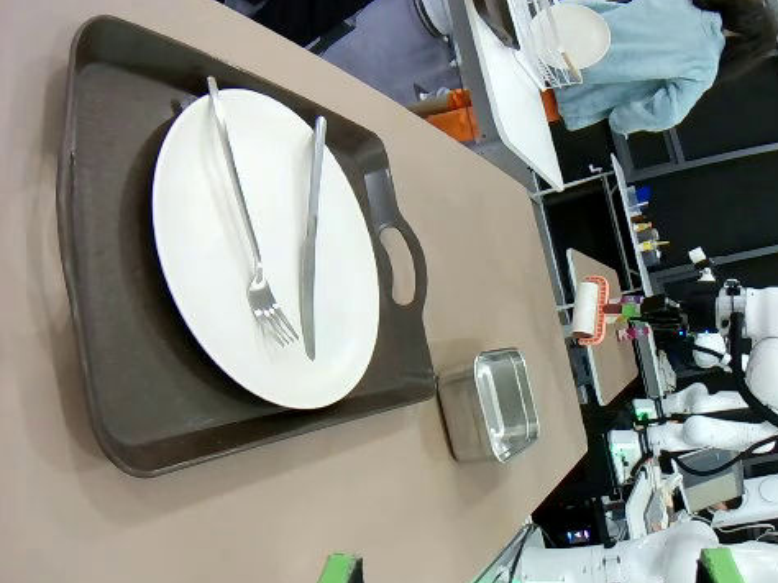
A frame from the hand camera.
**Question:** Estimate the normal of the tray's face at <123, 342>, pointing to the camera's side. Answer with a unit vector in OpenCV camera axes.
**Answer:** [0.79, -0.27, -0.56]

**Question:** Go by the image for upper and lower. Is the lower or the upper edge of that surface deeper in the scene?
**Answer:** the upper edge

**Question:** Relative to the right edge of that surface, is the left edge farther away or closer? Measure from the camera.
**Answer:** closer

